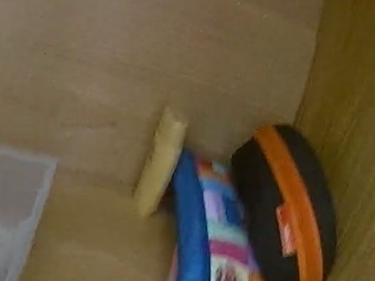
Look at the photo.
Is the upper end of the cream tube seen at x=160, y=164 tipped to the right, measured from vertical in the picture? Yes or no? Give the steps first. Ends: upper x=177, y=111; lower x=139, y=216
Result: Yes
